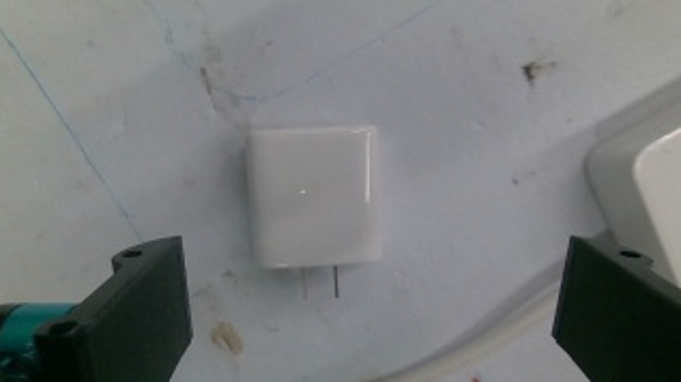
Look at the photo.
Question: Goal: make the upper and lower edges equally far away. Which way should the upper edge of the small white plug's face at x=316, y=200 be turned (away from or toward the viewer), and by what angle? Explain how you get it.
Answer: Normal (right, down, forward): (0.08, 0.09, -0.99)
Result: Turn it away from the viewer by 6°

